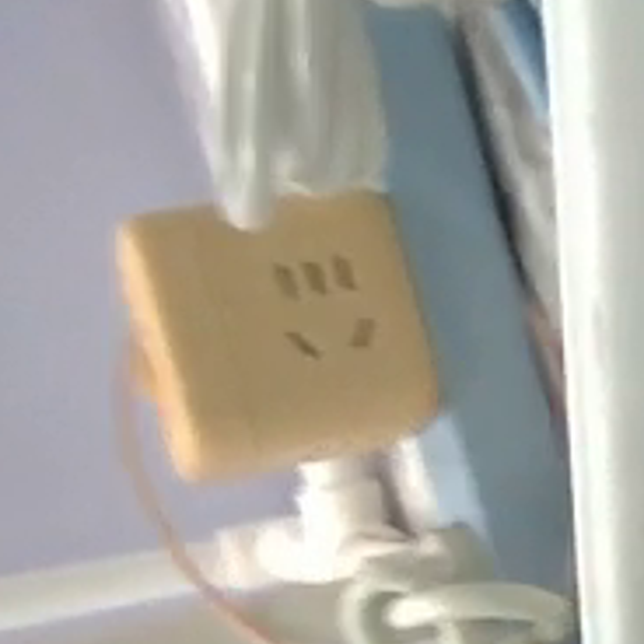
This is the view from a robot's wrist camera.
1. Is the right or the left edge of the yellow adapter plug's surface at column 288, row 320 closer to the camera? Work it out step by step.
Normal (right, down, forward): (0.23, -0.14, -0.96)
Result: The left edge
